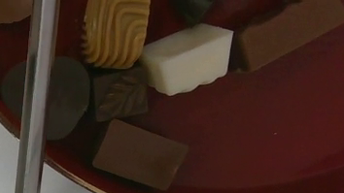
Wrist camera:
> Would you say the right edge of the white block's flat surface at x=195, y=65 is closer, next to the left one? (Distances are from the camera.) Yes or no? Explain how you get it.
Normal (right, down, forward): [0.41, 0.23, -0.88]
Result: No.
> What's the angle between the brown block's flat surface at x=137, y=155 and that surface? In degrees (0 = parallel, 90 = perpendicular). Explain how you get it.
Normal (right, down, forward): [0.41, 0.13, -0.90]
Other normal: [0.41, 0.23, -0.88]
Result: 6°.
